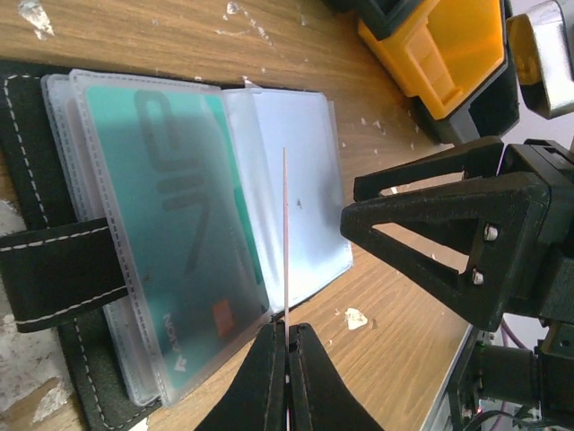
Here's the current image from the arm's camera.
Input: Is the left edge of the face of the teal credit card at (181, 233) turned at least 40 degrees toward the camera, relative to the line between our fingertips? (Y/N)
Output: Y
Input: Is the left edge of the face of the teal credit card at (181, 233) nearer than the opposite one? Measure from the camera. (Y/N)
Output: Y
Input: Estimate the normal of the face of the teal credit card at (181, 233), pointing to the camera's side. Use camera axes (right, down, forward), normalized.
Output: (0.84, -0.09, -0.54)
